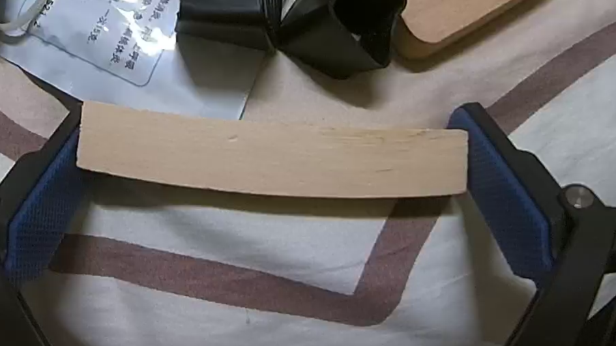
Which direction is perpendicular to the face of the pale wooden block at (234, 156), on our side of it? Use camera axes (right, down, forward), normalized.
x=0.13, y=0.10, z=-0.99
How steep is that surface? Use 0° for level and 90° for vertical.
12°
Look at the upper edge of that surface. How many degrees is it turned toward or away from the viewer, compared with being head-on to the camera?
toward the viewer by 3°
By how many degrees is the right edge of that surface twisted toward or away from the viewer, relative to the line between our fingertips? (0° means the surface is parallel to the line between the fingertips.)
away from the viewer by 2°
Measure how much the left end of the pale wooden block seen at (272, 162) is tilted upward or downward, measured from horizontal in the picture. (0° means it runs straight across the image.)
upward by 5°
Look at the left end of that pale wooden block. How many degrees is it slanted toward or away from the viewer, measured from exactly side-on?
toward the viewer by 4°
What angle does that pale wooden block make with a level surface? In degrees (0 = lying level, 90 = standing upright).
0°
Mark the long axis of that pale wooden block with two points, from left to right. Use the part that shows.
(79, 134) and (467, 165)
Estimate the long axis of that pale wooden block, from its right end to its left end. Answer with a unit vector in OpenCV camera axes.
x=-0.99, y=-0.06, z=-0.15
